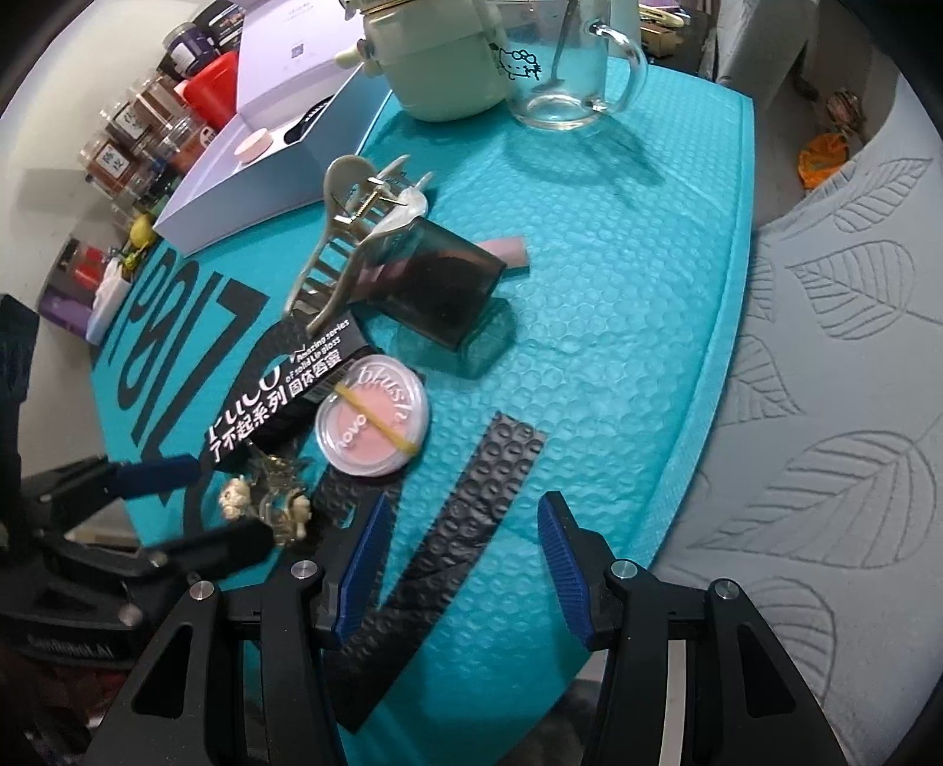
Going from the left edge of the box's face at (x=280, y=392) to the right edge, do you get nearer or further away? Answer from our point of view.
nearer
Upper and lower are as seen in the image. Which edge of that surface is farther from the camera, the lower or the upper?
the upper edge
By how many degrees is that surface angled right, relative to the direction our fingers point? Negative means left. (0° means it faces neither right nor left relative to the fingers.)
-17
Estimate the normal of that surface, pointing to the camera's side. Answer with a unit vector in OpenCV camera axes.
[-0.23, -0.33, -0.92]
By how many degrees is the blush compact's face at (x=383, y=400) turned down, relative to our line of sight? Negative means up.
-16
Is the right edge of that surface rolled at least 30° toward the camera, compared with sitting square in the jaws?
no
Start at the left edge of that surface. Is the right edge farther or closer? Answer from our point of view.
closer
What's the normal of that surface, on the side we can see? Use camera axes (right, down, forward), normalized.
[-0.29, -0.28, -0.92]
